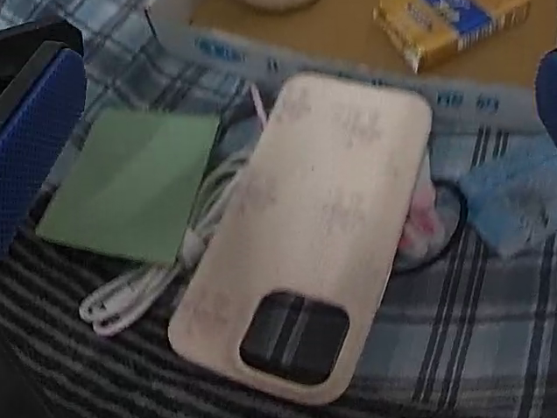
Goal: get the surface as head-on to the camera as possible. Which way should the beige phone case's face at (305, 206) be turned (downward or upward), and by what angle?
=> Turn it 20° downward.
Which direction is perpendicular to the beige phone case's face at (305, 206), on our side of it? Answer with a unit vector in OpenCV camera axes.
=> [-0.17, -0.33, -0.93]
